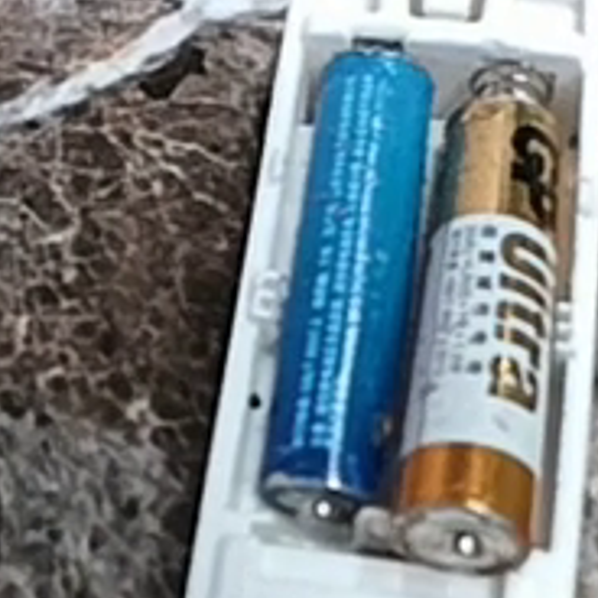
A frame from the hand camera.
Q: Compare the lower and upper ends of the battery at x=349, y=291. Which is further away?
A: Upper.
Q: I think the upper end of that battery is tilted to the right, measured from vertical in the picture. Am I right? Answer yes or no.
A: Yes.
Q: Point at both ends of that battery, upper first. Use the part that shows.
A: x=384, y=49 and x=312, y=533
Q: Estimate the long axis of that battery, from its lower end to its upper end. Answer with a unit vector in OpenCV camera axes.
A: [0.15, -0.87, 0.46]
